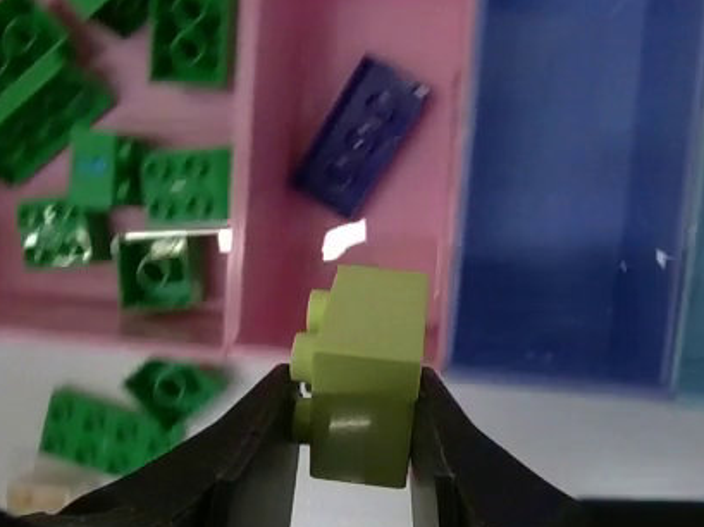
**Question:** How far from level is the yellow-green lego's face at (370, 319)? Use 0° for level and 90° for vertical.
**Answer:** 63°

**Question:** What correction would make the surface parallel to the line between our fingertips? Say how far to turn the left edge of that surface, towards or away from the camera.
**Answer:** Turn it 3° away from the camera

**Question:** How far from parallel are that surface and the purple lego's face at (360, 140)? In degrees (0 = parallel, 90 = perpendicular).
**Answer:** 60°

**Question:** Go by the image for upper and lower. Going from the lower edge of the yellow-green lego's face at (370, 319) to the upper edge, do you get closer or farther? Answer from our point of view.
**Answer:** Farther

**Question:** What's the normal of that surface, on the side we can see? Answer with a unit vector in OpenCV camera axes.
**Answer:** x=0.04, y=-0.85, z=-0.52

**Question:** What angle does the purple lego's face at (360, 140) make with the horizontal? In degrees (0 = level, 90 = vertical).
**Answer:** 3°

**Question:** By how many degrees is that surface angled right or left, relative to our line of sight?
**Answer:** 7° left

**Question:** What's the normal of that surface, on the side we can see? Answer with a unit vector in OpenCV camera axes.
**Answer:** x=-0.14, y=0.02, z=-0.99

